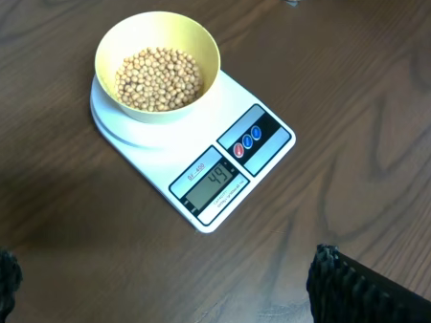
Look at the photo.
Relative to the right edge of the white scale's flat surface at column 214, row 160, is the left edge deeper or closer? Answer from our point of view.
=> Closer.
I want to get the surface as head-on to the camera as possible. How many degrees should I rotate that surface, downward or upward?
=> Turn it downward by 18°.
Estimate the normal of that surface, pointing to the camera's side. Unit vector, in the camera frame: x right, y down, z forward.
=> (0.21, -0.29, -0.93)
